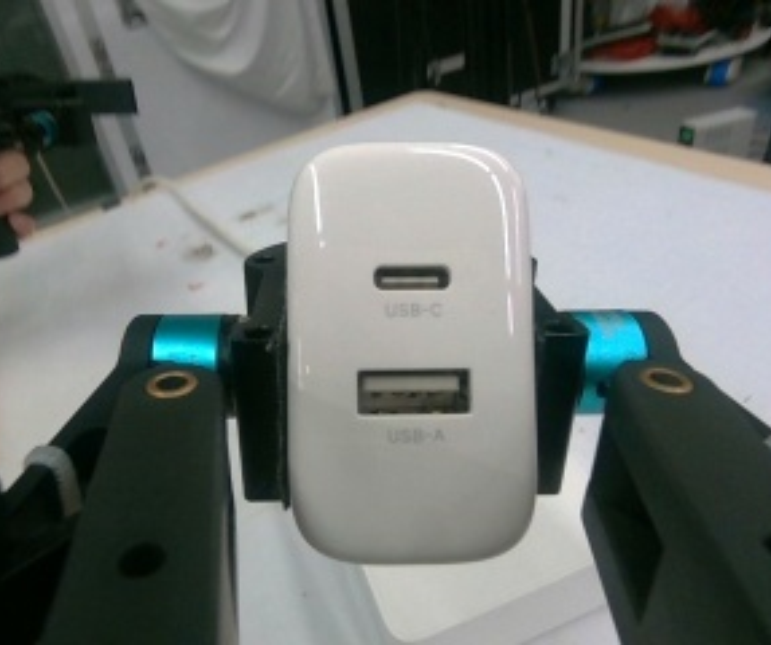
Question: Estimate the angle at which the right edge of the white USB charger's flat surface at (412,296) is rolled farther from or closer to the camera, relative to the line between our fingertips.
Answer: Closer to the camera by 2 degrees.

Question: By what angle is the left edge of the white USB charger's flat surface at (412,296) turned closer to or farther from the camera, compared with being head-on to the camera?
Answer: Closer to the camera by 6 degrees.

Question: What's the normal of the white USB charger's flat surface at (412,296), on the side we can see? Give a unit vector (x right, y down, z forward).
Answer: (0.06, -0.06, -1.00)

